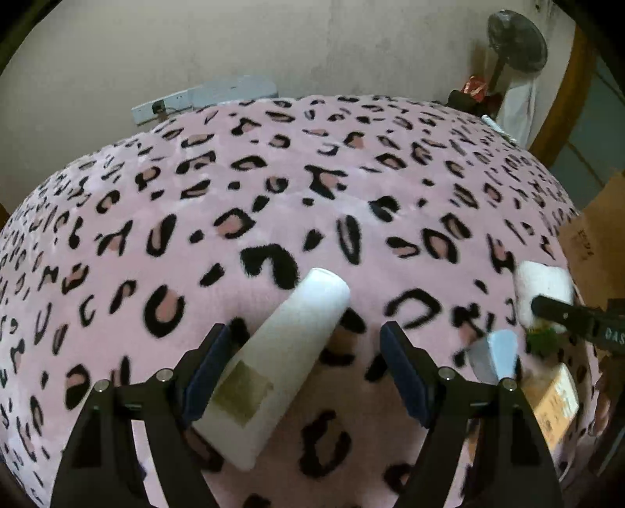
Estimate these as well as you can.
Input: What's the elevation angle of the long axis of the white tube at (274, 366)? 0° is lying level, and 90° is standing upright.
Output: 4°
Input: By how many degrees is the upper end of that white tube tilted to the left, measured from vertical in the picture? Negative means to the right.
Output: -32
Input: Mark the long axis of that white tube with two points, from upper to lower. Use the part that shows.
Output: (331, 272) and (216, 456)
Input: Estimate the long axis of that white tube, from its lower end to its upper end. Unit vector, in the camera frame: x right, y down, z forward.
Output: x=0.48, y=-0.74, z=0.47
